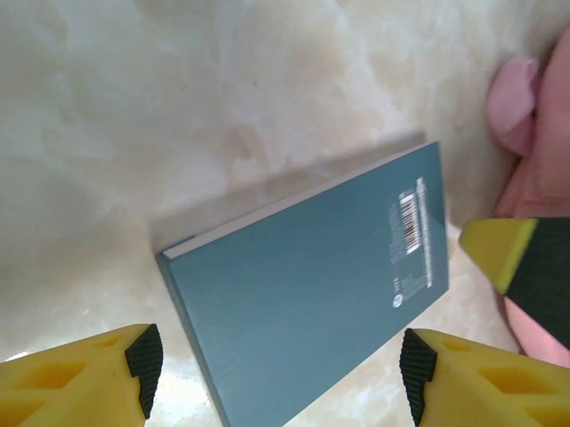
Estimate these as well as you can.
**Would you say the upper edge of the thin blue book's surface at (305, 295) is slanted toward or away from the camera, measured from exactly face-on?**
Toward the camera

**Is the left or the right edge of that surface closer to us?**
The left edge

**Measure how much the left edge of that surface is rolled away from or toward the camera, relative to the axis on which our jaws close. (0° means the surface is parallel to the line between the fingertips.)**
Toward the camera by 34 degrees

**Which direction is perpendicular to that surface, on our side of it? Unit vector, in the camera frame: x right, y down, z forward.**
[0.56, 0.13, -0.81]

